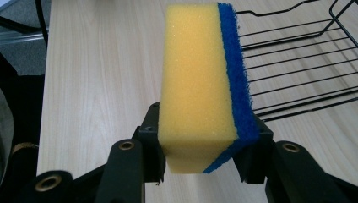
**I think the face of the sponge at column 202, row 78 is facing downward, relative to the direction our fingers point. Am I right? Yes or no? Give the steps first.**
Normal (right, down, forward): x=-0.02, y=-0.37, z=-0.93
Fingers: x=-0.01, y=-0.31, z=0.95
Result: no

